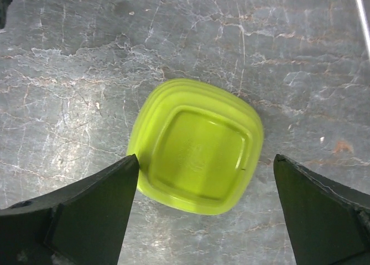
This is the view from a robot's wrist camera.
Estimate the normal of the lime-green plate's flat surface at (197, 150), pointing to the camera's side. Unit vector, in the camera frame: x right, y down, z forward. (0.03, 0.09, -1.00)
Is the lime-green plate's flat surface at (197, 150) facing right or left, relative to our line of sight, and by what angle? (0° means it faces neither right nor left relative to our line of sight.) Right by 5 degrees
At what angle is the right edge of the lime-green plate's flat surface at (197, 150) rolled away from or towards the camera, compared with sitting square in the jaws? Away from the camera by 7 degrees
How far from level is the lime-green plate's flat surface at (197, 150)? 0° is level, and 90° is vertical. 1 degree
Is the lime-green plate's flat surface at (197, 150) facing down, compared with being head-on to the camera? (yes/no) Yes
